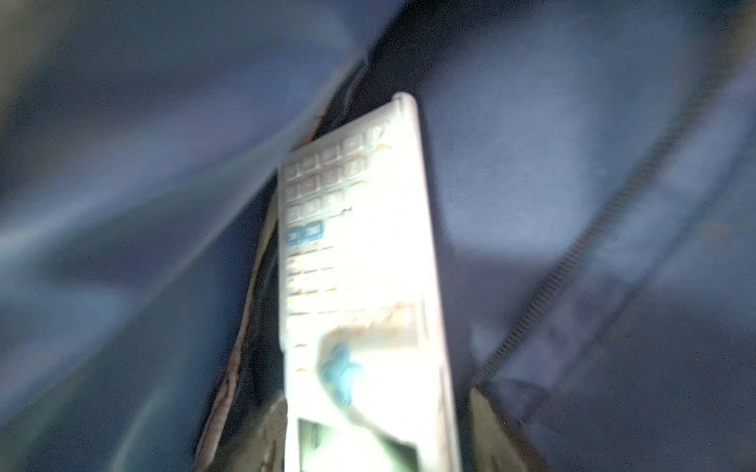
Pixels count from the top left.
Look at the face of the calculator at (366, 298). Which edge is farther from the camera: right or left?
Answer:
the left edge
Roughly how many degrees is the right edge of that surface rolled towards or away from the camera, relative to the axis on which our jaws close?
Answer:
towards the camera by 28°
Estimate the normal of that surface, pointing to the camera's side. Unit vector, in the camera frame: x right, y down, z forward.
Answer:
(-0.44, -0.10, -0.89)
